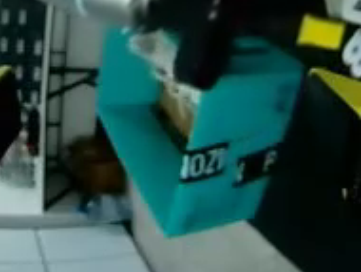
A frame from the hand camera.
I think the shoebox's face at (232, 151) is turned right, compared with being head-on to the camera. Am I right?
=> Yes.
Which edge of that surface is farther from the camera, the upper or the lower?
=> Lower.
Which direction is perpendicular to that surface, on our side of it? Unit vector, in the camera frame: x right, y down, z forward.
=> [0.44, 0.53, -0.72]
